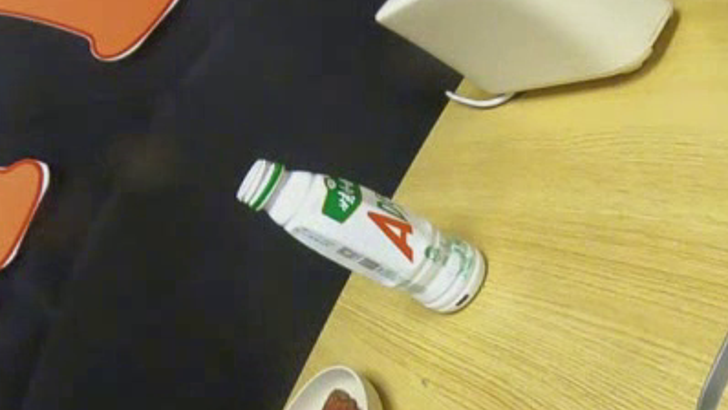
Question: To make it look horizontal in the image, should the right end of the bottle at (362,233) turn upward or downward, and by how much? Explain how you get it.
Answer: Ends: right (476,295); left (244,177)
Result: Turn it up by 27°

